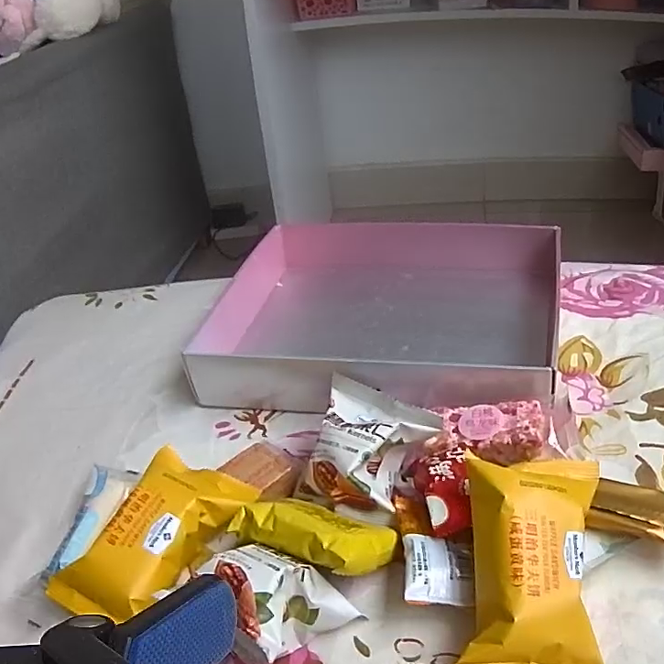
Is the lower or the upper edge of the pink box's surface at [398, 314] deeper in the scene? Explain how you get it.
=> Normal (right, down, forward): x=-0.16, y=-0.81, z=-0.56
Result: Upper.
